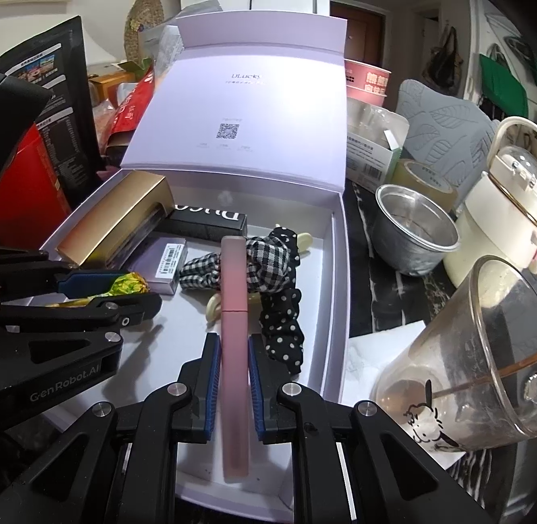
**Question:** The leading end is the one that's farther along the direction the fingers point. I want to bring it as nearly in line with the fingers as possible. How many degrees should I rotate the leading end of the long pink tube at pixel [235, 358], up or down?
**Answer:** Turn it 54° down

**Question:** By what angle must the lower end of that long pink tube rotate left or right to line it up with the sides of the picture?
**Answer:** 0°

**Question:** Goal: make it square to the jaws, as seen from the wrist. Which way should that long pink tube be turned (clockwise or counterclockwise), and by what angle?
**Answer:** 0°

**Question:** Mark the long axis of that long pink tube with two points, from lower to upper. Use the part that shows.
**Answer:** [235, 478] and [234, 236]

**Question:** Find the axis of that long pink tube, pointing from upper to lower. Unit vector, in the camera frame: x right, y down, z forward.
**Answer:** [0.06, 0.91, -0.41]

